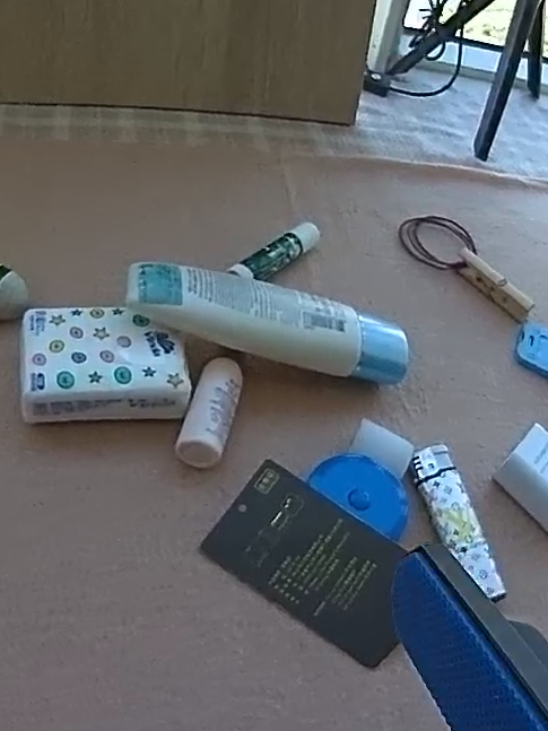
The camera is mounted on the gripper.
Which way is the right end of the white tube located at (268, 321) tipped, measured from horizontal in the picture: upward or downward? down
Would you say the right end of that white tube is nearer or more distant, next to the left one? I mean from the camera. more distant
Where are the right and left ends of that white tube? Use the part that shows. (408, 362) and (126, 281)
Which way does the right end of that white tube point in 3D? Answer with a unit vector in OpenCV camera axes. (0.93, 0.25, 0.28)
